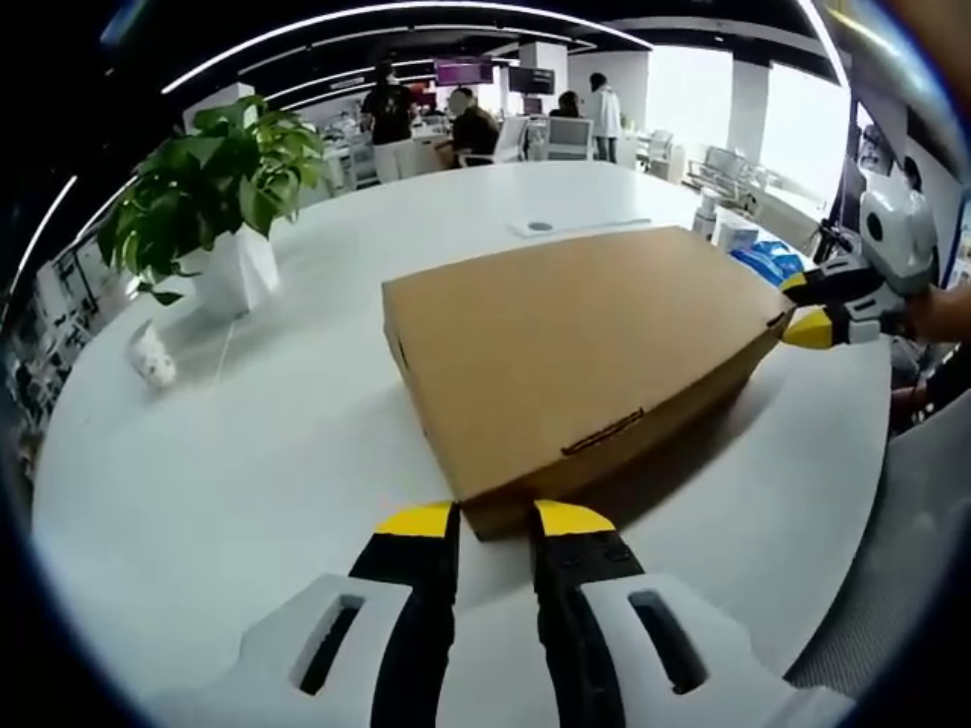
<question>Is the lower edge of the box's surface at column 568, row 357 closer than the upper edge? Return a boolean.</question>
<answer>true</answer>
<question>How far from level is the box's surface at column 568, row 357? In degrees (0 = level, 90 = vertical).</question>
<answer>1 deg</answer>
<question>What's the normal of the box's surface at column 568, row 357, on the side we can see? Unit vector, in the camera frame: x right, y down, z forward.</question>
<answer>(-0.05, -0.68, -0.73)</answer>
